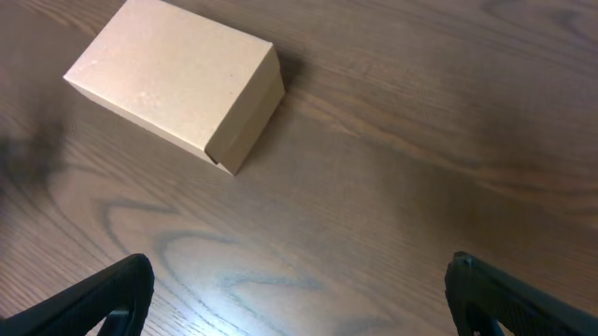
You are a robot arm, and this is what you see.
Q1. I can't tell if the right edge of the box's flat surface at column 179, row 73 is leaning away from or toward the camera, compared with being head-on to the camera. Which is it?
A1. Toward the camera

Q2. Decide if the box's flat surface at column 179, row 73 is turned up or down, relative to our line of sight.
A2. Up

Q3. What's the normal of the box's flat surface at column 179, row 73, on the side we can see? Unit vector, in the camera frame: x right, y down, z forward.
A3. (-0.09, -0.30, -0.95)

